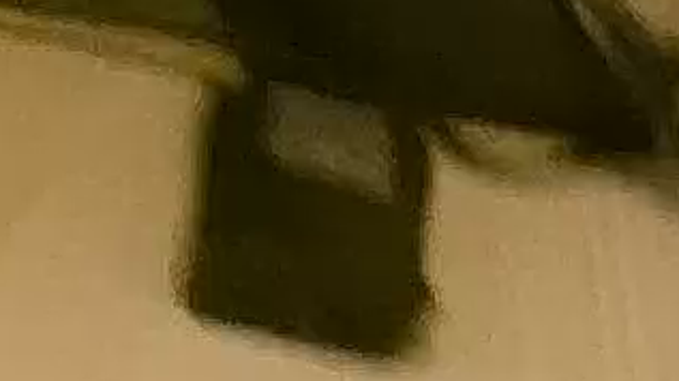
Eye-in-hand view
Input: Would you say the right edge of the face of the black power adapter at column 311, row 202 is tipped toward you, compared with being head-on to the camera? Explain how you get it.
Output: Normal (right, down, forward): [0.37, -0.80, -0.47]
Result: No
